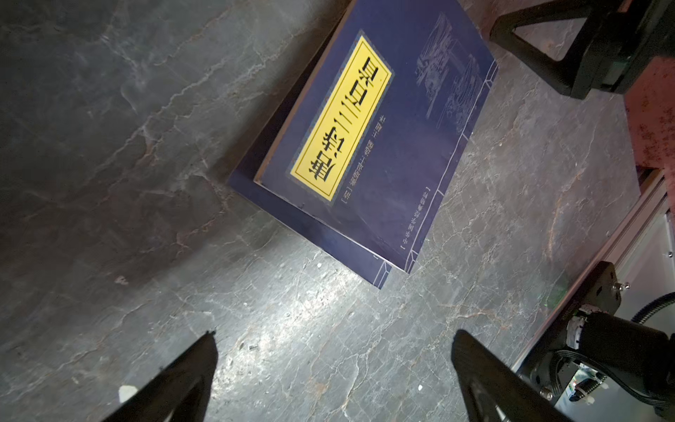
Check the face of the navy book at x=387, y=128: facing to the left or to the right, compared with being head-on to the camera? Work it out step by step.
Normal (right, down, forward): [0.49, 0.11, -0.86]
Result: to the right

